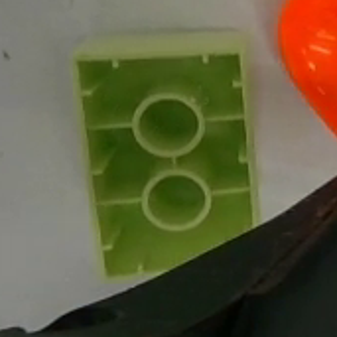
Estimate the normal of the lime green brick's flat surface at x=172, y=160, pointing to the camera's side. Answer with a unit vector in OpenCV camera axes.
[-0.11, 0.32, -0.94]
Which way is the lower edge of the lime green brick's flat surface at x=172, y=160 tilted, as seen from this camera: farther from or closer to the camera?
Farther.
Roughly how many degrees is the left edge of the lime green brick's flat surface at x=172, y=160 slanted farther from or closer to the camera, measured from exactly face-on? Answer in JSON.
{"direction": "farther", "degrees": 6}
